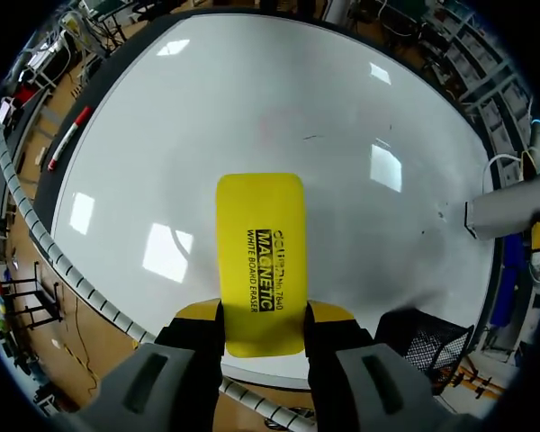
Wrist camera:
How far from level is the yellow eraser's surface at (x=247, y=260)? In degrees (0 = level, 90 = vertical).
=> 1°
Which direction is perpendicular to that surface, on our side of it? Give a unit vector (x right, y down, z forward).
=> (0.08, -0.14, -0.99)
